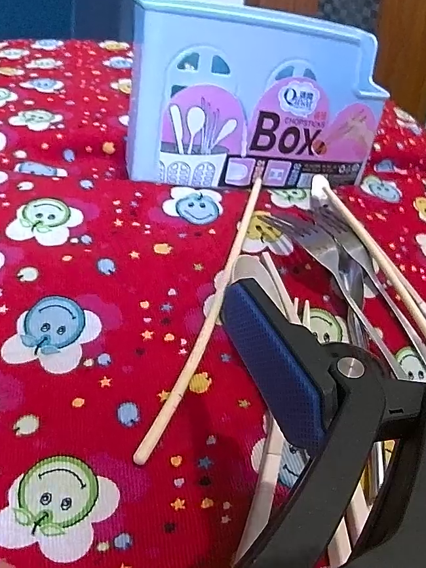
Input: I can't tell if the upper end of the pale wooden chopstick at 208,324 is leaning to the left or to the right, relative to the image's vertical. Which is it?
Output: Right.
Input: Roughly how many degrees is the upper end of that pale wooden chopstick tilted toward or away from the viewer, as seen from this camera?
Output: 45 degrees away.
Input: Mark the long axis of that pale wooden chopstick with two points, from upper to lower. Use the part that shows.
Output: 258,174 and 139,465
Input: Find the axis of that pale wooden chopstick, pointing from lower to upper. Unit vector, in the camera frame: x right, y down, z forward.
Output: [0.26, -0.68, 0.69]
